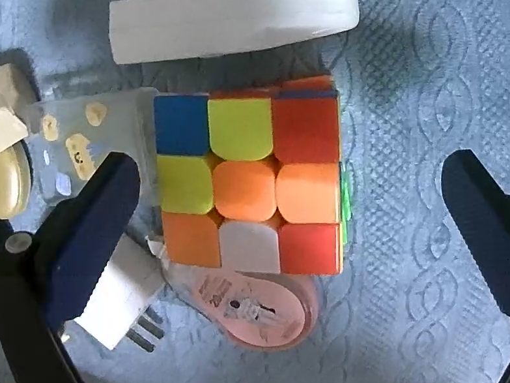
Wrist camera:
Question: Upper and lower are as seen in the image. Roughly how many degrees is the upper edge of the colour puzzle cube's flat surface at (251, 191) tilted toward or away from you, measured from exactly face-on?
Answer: toward me by 19°

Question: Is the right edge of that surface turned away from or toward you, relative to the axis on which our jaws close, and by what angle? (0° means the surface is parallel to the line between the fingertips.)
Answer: toward me by 8°

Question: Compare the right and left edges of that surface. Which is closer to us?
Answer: the right edge

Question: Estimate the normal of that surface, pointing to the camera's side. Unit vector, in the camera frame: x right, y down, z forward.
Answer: [-0.23, 0.32, -0.92]

